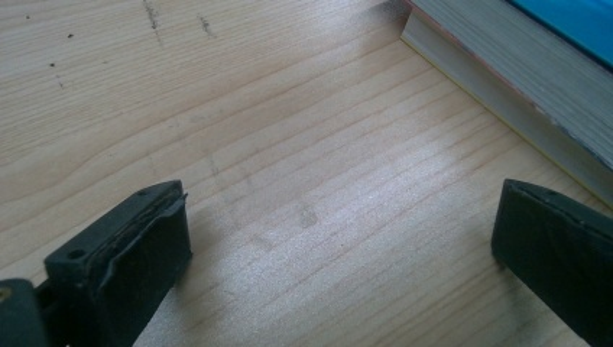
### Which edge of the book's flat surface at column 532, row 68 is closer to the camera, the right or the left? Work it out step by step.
Normal (right, down, forward): (-0.84, 0.45, -0.30)
Result: Right

